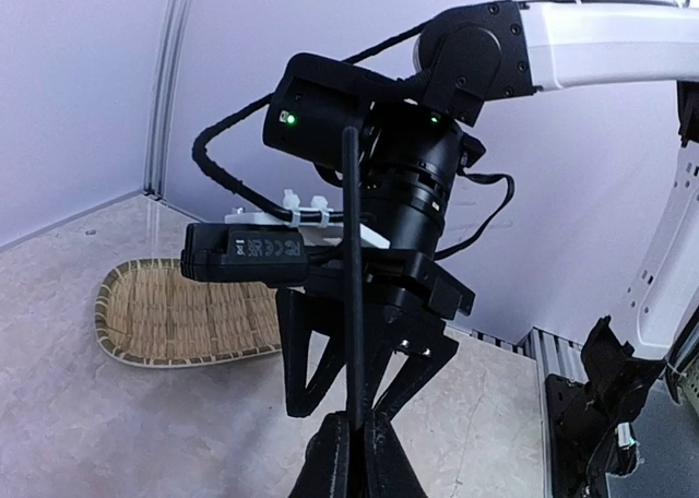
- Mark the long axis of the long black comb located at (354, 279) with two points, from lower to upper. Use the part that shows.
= (356, 431) and (352, 127)
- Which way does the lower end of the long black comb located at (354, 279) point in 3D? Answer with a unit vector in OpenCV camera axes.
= (0.01, 0.98, -0.22)
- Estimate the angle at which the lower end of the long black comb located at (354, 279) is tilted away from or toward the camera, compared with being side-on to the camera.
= 10° toward the camera.
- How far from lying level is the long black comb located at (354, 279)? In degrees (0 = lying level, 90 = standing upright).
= 47°.
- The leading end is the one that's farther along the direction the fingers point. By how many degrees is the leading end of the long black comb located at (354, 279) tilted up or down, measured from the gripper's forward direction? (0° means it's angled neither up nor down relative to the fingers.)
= 49° up.
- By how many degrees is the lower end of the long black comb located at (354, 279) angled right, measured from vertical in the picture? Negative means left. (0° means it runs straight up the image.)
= 1
